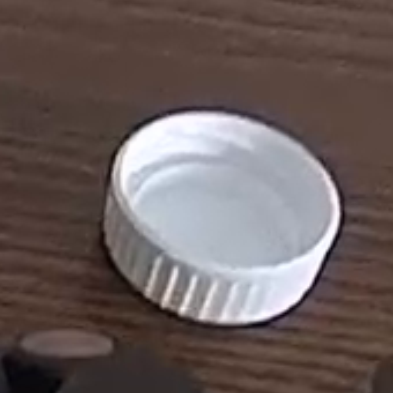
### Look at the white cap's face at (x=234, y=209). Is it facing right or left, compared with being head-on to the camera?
Right

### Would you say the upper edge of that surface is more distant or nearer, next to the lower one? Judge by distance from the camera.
More distant

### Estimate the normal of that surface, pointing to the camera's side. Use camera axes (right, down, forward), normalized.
(0.20, -0.74, -0.64)

